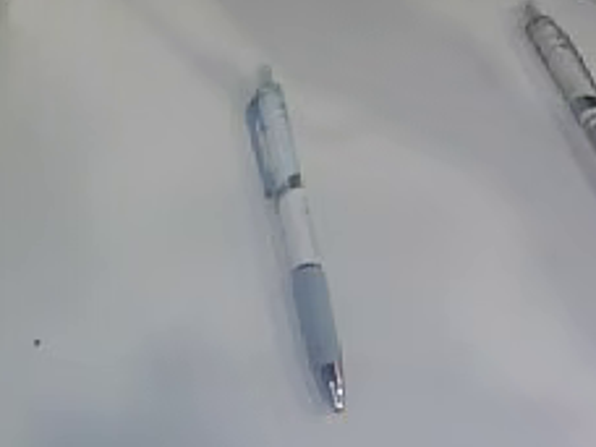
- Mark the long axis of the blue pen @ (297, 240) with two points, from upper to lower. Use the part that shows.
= (255, 71) and (340, 411)
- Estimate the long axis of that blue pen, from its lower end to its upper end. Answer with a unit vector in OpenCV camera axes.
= x=-0.21, y=-0.84, z=0.50
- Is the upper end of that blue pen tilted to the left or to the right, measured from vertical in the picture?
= To the left
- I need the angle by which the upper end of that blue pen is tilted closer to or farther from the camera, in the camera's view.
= Farther from the camera by 30 degrees
